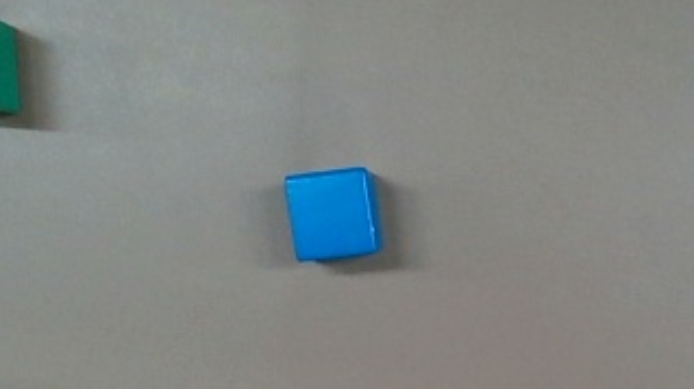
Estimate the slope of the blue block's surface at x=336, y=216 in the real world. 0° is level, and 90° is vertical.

3°

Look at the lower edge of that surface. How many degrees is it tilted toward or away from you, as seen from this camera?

1° away

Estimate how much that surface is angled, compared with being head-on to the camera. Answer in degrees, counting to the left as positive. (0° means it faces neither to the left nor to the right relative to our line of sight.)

11

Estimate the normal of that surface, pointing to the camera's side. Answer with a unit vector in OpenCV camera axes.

x=-0.17, y=0.00, z=-0.99

